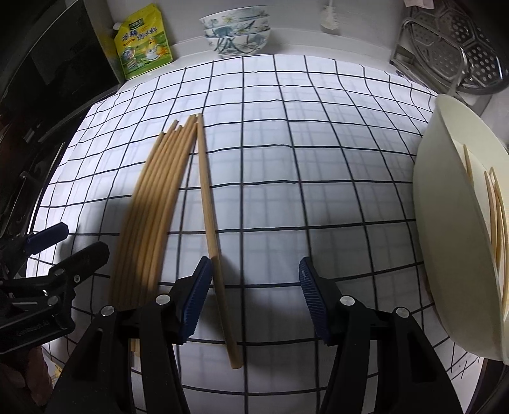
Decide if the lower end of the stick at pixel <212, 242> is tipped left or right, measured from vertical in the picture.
right

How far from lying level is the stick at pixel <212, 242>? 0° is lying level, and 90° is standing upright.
0°

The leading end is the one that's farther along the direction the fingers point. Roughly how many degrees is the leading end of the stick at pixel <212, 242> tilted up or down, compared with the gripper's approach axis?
51° up

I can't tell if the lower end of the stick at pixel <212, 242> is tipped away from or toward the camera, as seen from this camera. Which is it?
toward the camera

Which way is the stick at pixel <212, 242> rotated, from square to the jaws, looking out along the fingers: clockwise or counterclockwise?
counterclockwise

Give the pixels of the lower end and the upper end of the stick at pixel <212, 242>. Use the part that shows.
<237, 368> and <200, 113>

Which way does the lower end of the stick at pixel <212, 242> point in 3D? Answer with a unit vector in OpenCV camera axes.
x=0.21, y=0.87, z=-0.44

